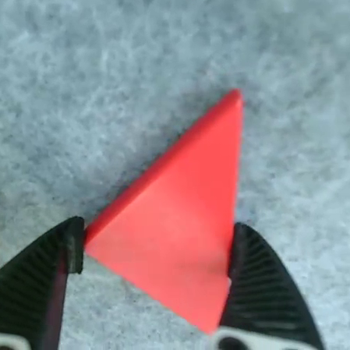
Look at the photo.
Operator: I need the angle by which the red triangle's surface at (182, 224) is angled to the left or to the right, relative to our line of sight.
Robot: 5° right
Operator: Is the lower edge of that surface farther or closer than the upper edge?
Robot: farther
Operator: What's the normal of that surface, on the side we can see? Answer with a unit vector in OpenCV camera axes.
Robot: x=0.06, y=0.49, z=-0.87
